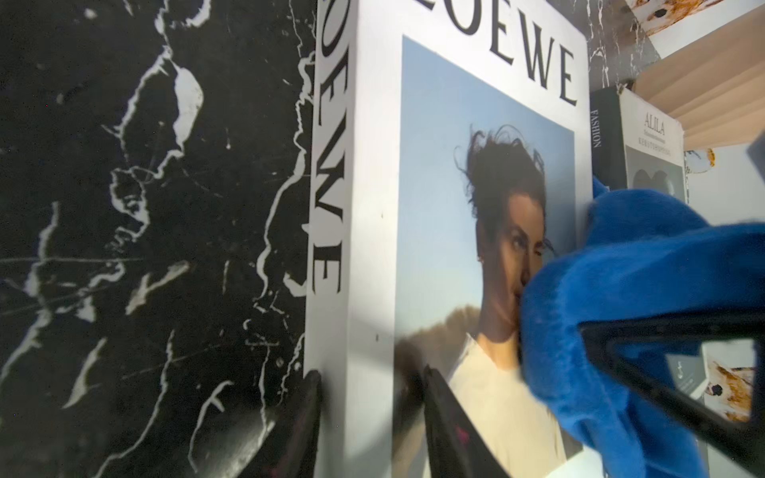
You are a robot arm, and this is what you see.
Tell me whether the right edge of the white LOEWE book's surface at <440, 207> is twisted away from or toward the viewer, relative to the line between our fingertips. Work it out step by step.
Normal (right, down, forward): x=0.54, y=-0.03, z=-0.84
Line between the fingertips: x=1.00, y=0.00, z=0.02
Result: Away from the viewer.
